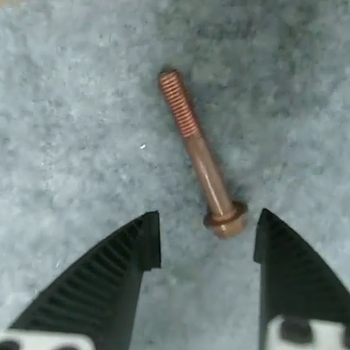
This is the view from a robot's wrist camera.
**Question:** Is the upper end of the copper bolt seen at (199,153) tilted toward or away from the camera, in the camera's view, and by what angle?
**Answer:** 15° toward

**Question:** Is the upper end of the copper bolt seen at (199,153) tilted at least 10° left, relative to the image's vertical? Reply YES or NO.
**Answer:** YES

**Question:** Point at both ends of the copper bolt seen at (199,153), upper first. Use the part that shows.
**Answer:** (166,70) and (233,235)

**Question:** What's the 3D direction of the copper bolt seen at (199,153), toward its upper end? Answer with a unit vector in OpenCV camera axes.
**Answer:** [-0.38, -0.88, -0.27]

